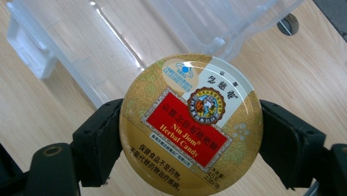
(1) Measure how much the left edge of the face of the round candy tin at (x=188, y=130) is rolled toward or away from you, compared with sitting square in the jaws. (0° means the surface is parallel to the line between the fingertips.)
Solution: 0°
